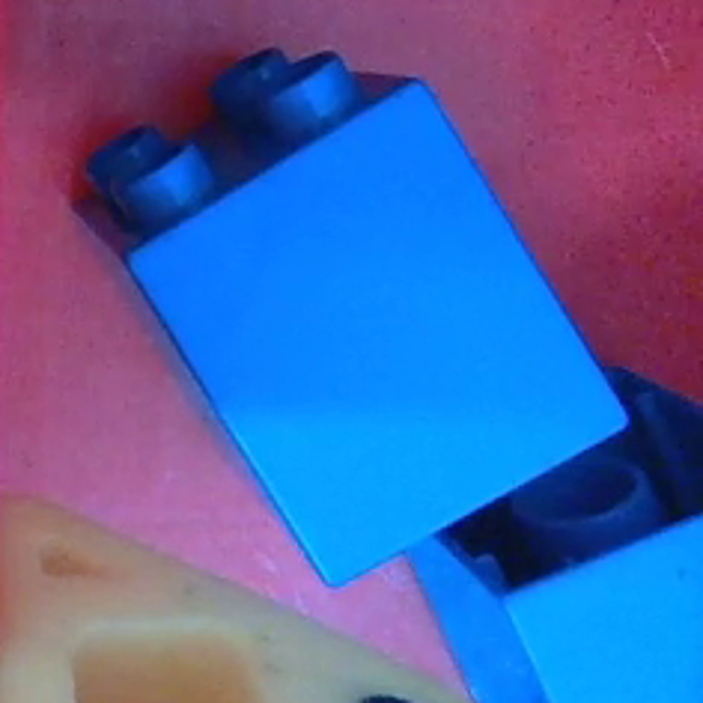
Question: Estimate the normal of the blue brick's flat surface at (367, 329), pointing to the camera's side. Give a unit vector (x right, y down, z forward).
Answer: [0.33, 0.22, -0.92]

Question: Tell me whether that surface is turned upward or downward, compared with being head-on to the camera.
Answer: Downward

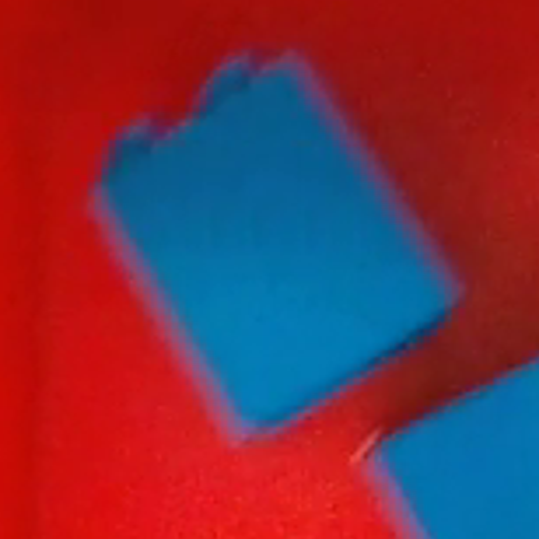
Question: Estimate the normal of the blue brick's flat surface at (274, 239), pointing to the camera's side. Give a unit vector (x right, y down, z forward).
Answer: [-0.10, -0.03, -0.99]

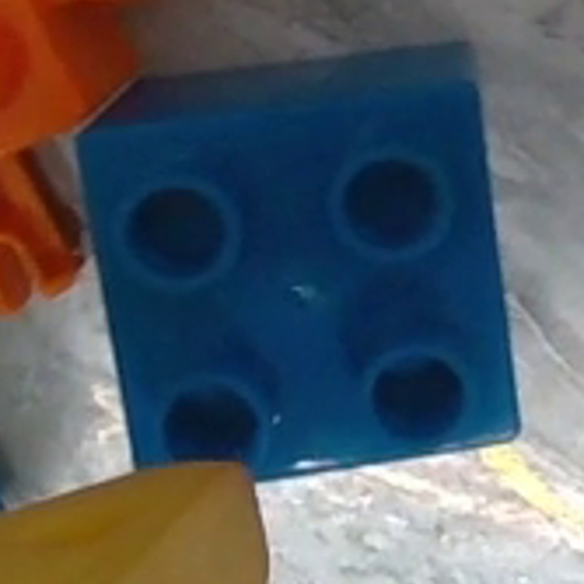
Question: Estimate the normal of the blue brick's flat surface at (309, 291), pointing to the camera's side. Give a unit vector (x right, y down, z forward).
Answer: [-0.09, 0.32, -0.94]

